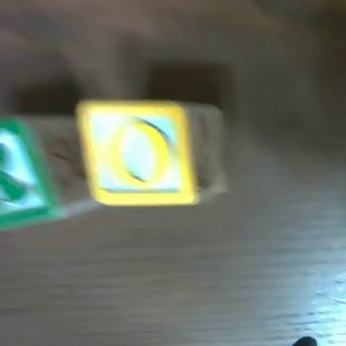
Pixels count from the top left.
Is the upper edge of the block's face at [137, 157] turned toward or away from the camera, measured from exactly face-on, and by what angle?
8° toward the camera

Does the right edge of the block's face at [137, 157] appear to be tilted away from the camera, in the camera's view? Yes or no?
no

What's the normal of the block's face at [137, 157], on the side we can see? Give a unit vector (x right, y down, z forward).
(-0.40, 0.16, -0.90)

